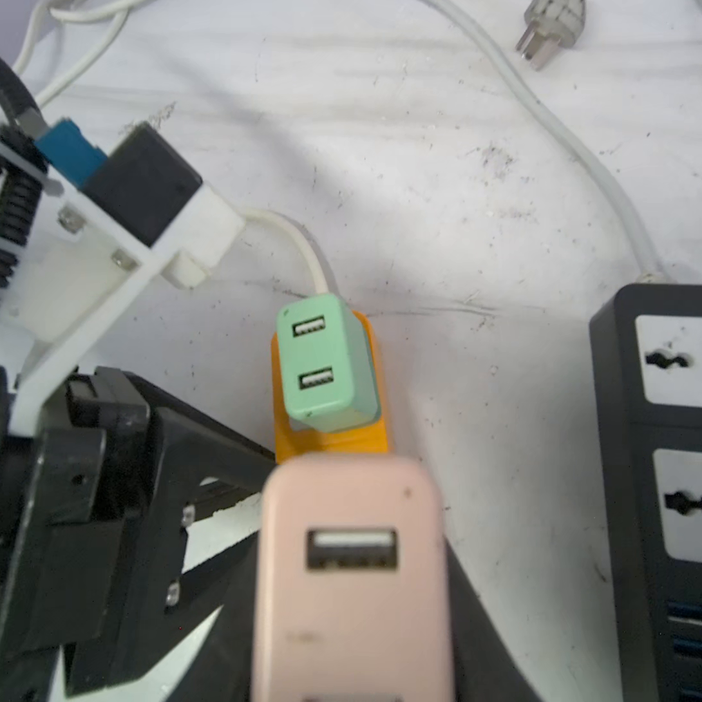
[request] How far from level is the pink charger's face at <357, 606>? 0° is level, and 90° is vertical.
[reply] 10 deg
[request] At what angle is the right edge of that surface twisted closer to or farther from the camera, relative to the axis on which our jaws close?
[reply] Closer to the camera by 2 deg
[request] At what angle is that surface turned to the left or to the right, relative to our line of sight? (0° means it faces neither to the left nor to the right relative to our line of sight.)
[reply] 0 deg
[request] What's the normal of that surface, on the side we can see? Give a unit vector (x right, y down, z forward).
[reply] x=-0.02, y=-0.22, z=-0.98
